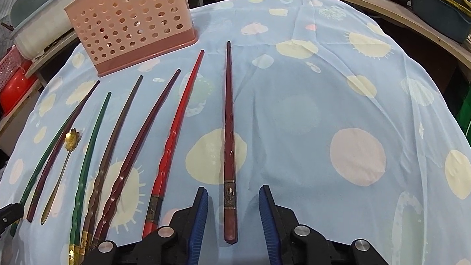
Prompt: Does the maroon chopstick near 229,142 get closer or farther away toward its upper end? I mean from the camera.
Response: farther away

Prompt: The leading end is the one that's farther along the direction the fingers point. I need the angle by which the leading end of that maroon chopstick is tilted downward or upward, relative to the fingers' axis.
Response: 38 degrees upward

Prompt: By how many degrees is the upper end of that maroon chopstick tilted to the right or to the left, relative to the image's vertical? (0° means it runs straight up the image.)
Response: 1 degree to the left

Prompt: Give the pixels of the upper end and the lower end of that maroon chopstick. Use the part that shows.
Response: 228,41 and 231,244

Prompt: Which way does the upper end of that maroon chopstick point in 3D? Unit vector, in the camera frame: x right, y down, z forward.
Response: [-0.03, -0.77, 0.64]

